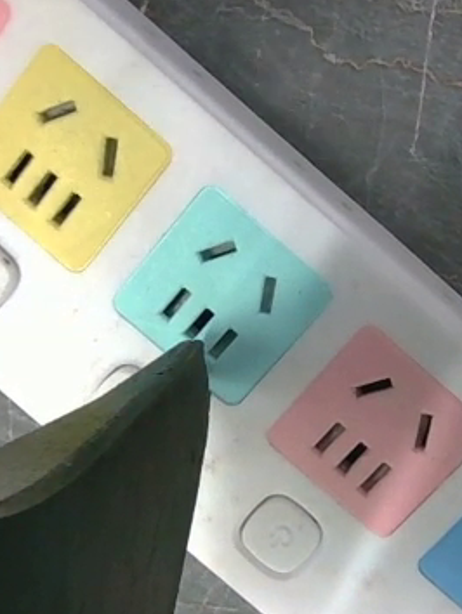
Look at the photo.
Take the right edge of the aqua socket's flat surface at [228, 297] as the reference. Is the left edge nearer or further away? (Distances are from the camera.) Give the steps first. Normal (right, down, forward): [-0.26, 0.20, -0.94]
Result: Further away.
